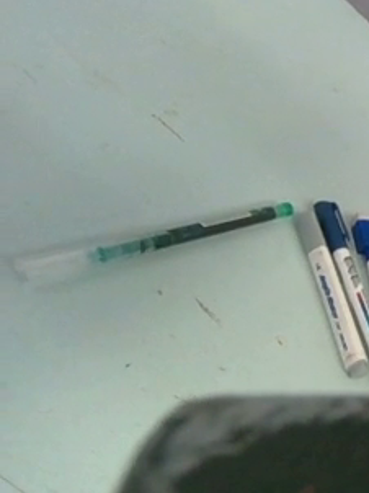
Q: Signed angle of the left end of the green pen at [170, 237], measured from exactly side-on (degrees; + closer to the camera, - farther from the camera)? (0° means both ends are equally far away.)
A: 25
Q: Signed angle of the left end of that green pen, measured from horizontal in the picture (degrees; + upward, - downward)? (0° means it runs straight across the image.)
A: -13
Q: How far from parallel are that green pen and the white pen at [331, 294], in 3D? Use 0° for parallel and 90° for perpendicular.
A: 73°
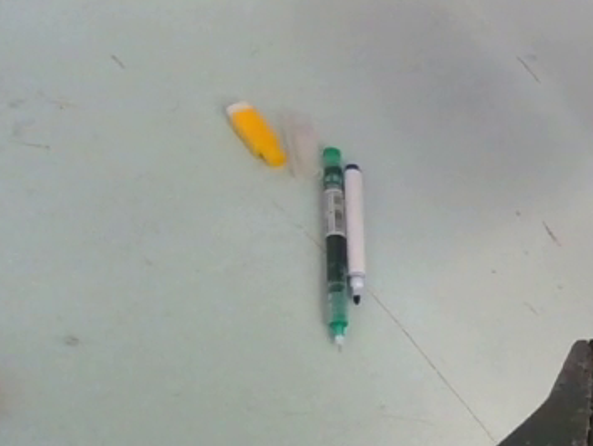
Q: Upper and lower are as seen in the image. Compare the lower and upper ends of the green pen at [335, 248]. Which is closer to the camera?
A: lower
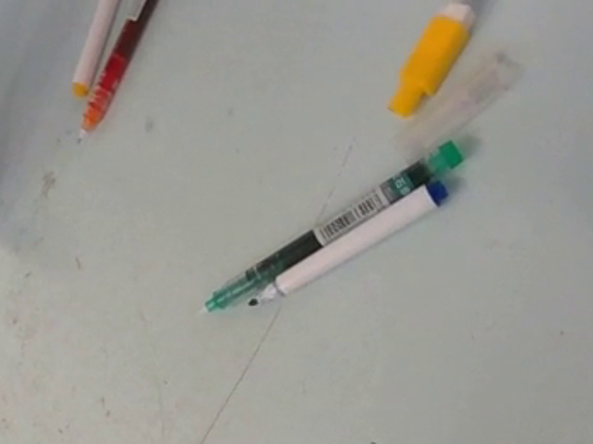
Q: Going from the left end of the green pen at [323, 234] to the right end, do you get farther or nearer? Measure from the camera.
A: nearer
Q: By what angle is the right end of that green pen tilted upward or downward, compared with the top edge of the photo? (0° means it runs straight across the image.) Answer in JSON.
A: {"direction": "up", "degrees": 33}
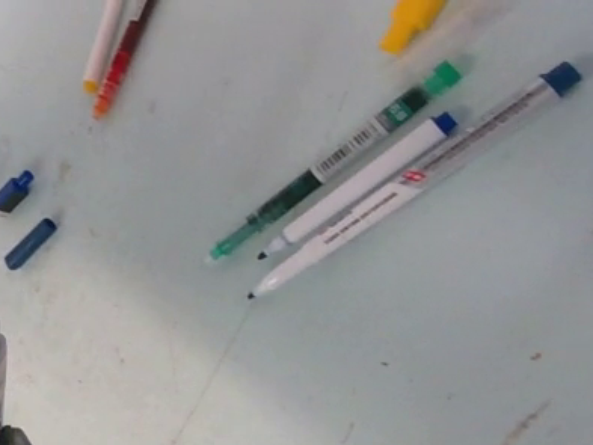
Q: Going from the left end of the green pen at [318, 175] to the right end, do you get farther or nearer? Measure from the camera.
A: nearer
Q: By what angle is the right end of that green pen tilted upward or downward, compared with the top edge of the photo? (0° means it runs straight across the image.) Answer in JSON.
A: {"direction": "up", "degrees": 37}
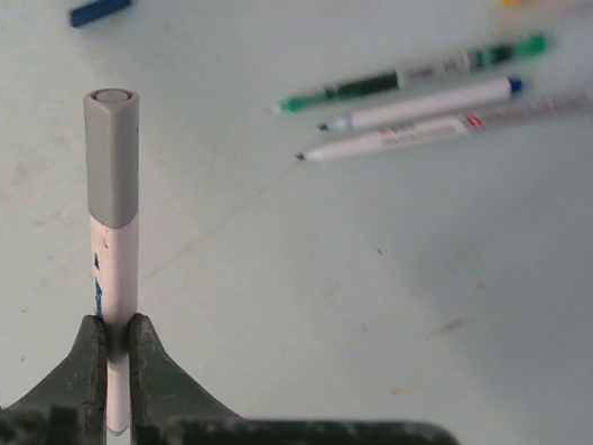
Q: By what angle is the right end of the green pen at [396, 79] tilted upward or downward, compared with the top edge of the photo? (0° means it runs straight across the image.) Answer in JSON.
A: {"direction": "up", "degrees": 13}
